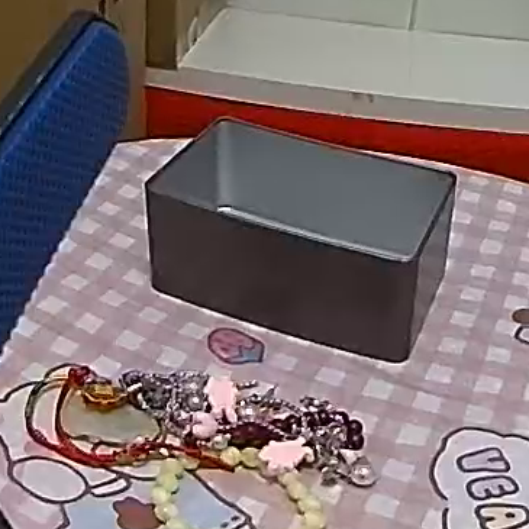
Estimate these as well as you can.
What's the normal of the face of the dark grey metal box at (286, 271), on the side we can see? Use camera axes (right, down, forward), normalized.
(-0.40, 0.53, -0.75)
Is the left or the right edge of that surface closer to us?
Right.
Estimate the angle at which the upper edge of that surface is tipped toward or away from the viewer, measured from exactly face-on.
35 degrees toward.
